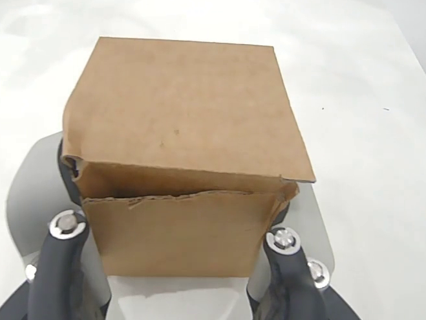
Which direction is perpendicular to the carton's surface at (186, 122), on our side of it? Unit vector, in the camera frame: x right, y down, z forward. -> [0.12, -0.66, -0.74]
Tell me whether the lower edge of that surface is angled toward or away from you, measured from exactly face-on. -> Toward.
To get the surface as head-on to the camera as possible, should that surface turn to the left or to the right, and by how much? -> Turn it 5 degrees left.
